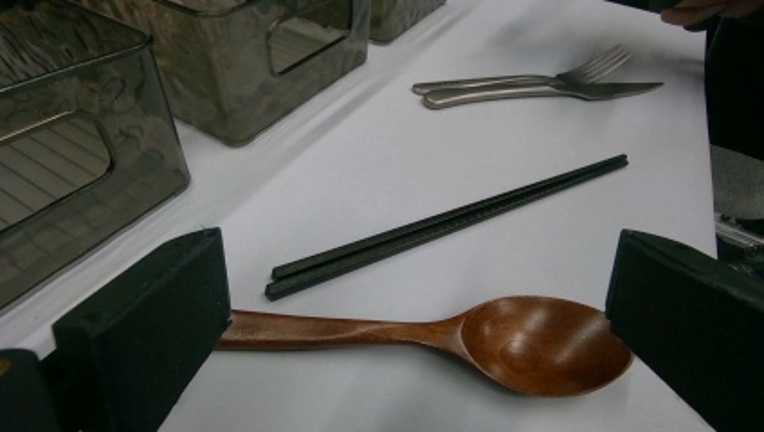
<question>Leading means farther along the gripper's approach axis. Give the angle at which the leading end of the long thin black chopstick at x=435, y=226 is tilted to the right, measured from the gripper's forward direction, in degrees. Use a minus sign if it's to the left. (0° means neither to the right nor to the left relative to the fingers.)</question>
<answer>63</answer>
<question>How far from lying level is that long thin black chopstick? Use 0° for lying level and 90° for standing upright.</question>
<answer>0°</answer>
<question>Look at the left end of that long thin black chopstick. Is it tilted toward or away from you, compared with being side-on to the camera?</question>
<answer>Toward</answer>
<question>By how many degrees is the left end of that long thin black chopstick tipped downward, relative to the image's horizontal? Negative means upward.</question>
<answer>19</answer>
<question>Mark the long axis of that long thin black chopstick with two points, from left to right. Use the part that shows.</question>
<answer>x=263, y=287 and x=626, y=159</answer>
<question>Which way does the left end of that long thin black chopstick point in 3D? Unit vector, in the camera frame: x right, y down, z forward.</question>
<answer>(-0.88, 0.28, -0.38)</answer>
